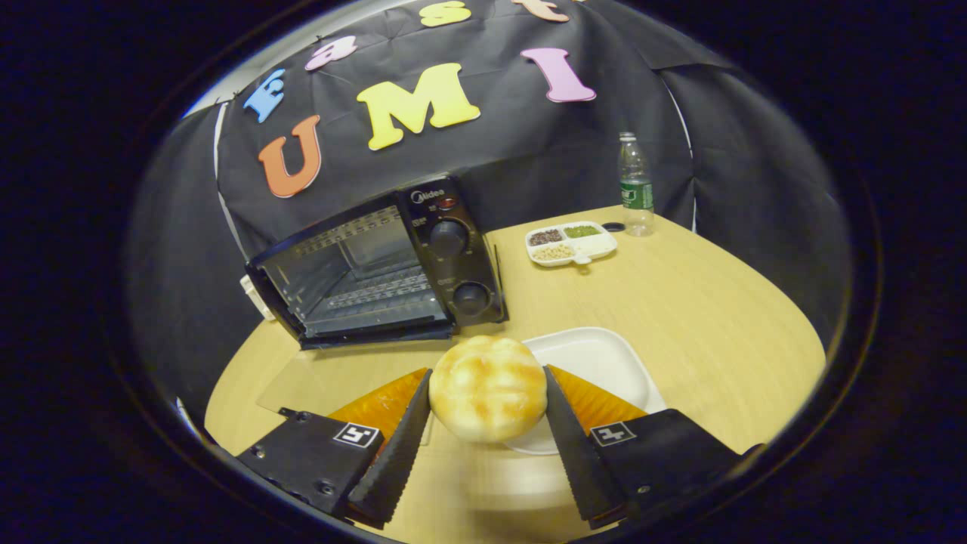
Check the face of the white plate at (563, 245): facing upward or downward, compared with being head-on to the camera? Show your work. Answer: Normal (right, down, forward): x=-0.30, y=-0.80, z=-0.52
Result: upward
